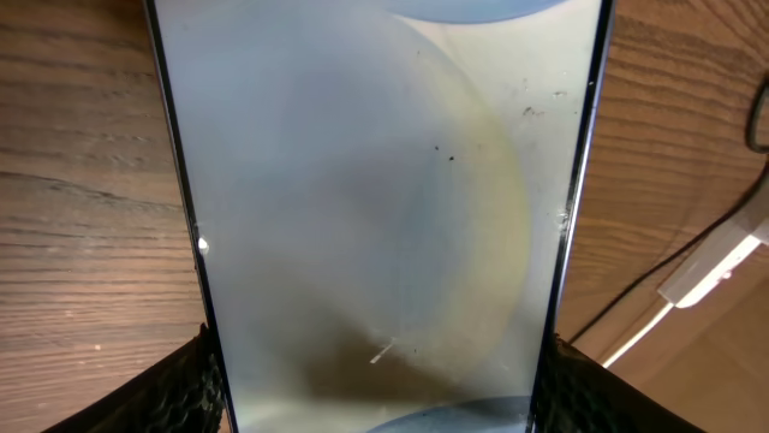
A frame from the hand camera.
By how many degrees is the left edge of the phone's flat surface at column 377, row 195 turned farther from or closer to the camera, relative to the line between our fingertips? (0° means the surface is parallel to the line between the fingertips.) 1 degree farther from the camera
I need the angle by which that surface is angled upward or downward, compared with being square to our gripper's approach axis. 4 degrees upward
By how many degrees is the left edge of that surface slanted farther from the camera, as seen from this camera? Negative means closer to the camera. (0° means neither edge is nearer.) 3
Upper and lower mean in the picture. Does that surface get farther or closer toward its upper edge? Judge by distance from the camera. closer
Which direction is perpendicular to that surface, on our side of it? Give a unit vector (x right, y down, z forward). (-0.03, 0.38, -0.93)
